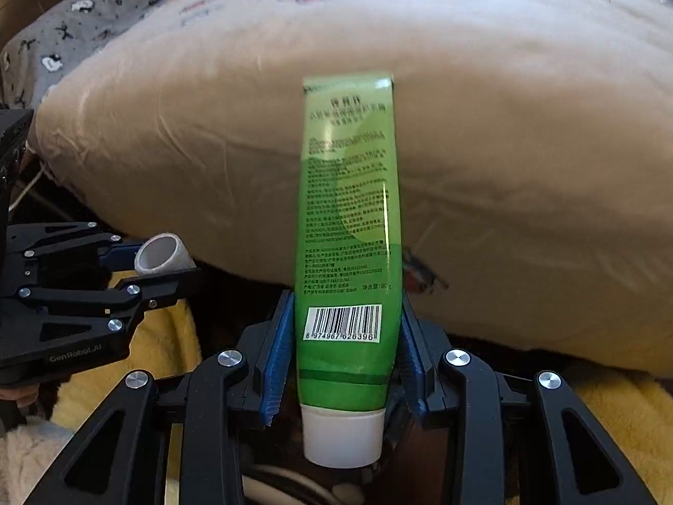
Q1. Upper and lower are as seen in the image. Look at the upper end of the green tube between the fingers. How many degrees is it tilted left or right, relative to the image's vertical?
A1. right by 1 degree

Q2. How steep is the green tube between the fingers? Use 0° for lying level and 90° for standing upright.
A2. 13 degrees

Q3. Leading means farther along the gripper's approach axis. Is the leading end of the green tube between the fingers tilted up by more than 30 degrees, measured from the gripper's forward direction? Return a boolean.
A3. true

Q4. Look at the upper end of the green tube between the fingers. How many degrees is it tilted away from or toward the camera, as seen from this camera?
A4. away by 19 degrees

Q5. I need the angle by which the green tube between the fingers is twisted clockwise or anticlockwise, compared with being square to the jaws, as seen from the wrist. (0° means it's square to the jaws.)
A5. clockwise by 2 degrees

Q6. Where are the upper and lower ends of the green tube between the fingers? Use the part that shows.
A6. x=350, y=74 and x=343, y=467

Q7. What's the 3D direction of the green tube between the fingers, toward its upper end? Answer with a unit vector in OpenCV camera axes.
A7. x=0.03, y=-0.96, z=0.27

